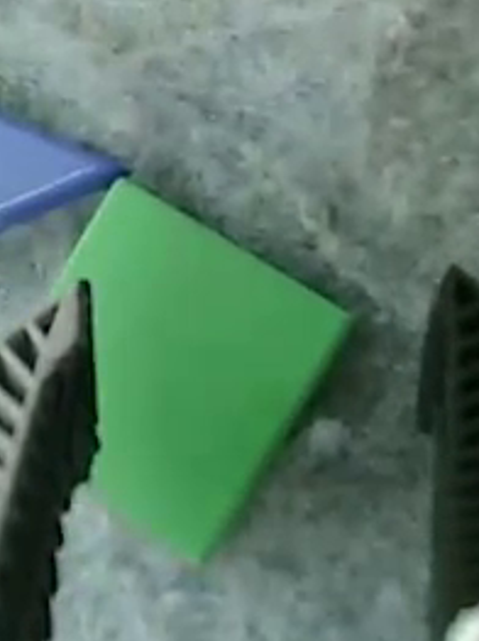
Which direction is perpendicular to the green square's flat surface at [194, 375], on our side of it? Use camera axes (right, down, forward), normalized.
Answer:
[-0.20, 0.01, -0.98]
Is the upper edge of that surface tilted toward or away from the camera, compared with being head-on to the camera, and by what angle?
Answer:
3° toward the camera
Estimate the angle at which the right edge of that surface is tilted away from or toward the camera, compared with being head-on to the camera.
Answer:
14° toward the camera
